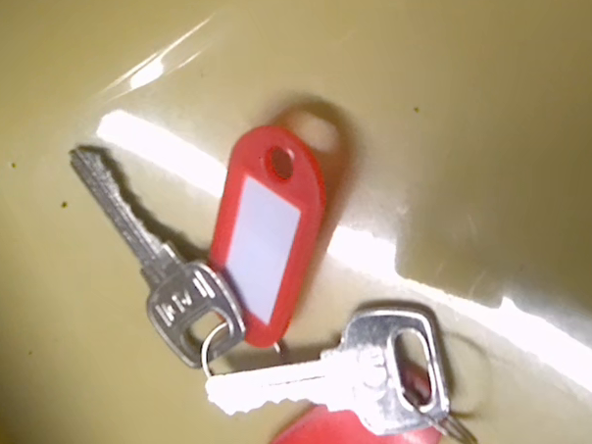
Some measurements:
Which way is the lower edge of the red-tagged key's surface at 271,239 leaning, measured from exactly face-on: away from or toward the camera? Away from the camera
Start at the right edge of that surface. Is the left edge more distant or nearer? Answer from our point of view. More distant
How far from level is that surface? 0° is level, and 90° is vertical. 6°
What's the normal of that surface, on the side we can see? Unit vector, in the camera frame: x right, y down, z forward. [-0.39, 0.41, -0.82]
